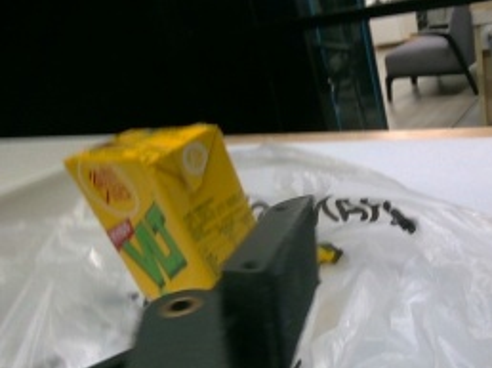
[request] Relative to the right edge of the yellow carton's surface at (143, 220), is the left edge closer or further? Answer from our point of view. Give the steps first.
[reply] Normal (right, down, forward): (-0.64, 0.43, -0.64)
Result: Further.
